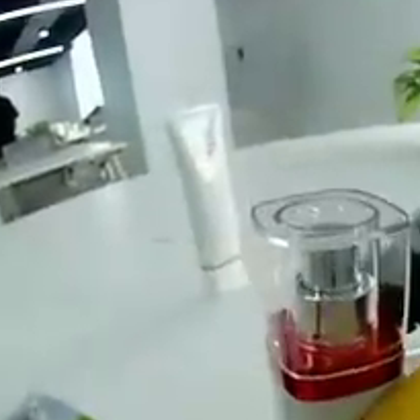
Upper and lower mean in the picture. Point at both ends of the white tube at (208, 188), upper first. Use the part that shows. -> (194, 107) and (221, 270)
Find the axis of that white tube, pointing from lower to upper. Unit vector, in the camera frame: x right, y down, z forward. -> x=-0.17, y=-0.96, z=-0.23
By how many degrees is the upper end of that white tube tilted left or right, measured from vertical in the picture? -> left by 10°
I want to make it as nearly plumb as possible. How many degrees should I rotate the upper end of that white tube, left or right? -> 0°
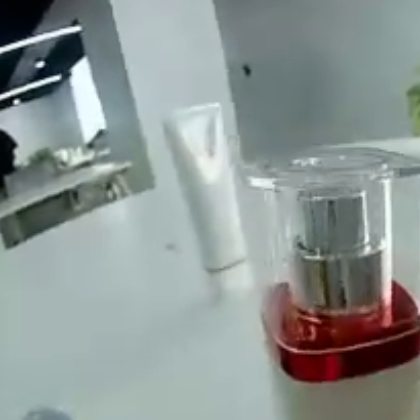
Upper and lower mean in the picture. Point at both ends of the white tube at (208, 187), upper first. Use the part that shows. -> (188, 108) and (229, 268)
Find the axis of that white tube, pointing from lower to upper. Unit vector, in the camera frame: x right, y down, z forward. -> x=-0.24, y=-0.95, z=-0.20
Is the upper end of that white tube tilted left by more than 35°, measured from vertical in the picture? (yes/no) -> no
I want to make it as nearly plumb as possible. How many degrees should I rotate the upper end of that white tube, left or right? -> turn it right by 2°
